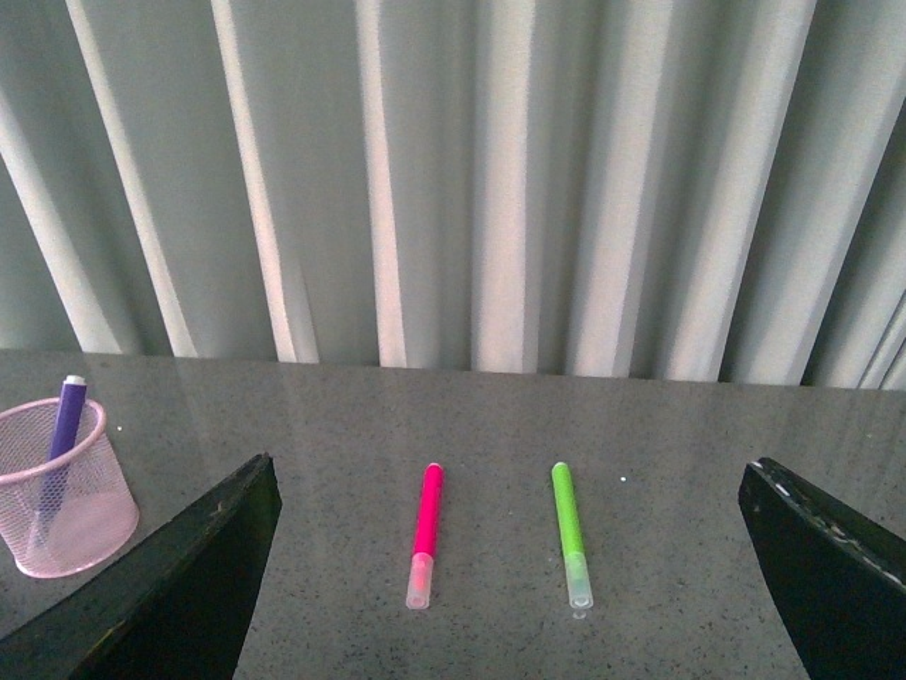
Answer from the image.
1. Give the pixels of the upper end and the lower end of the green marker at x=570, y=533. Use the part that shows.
x=559, y=462 and x=582, y=609
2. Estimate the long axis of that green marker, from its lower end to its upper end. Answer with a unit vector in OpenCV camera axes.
x=0.06, y=-0.46, z=0.88
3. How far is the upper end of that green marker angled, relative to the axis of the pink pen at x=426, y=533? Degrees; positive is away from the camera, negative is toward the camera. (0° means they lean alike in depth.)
1
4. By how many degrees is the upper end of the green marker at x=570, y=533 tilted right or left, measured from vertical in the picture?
Left by 9°
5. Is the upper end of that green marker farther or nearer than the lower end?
Farther
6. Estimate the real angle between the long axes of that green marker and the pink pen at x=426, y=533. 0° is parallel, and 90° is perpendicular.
1°
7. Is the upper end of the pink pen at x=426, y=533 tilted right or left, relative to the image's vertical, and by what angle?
Right by 8°
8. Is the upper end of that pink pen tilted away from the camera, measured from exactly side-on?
Yes
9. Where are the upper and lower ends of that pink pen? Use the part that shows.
x=435, y=463 and x=416, y=609
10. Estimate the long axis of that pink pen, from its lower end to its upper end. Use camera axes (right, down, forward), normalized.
x=0.06, y=-0.48, z=0.88
